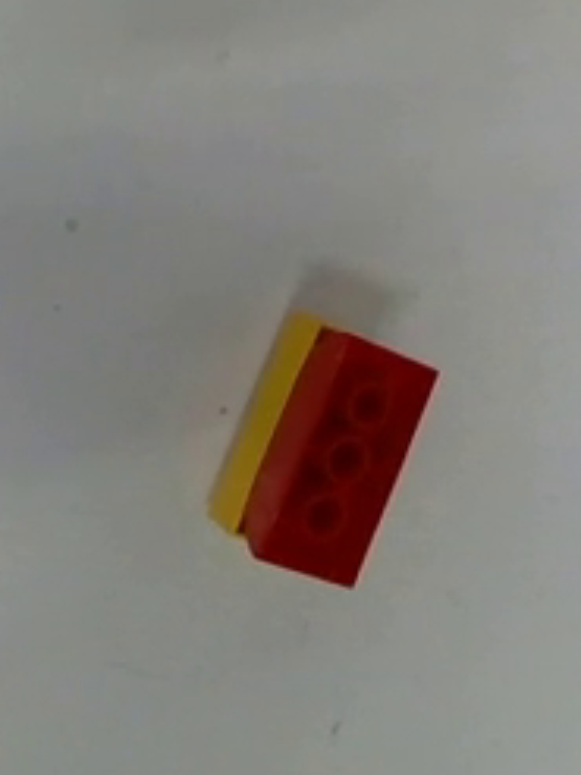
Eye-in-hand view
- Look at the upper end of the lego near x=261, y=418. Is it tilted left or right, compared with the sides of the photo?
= Right
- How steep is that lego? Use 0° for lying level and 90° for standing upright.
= 3 degrees
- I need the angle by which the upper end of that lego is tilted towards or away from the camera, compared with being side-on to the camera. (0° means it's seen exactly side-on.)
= Towards by 2 degrees
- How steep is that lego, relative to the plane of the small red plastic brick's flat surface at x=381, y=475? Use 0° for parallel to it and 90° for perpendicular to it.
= 2 degrees
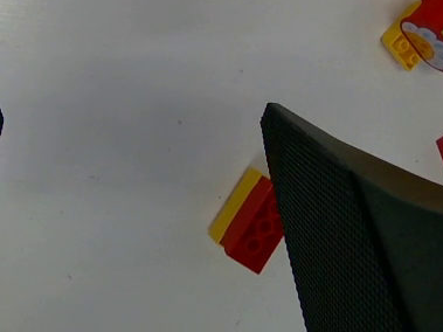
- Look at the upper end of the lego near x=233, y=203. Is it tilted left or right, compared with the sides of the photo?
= Right
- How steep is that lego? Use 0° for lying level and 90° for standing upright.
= 2 degrees
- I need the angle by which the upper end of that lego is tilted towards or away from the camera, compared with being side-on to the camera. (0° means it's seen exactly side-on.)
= Towards by 6 degrees
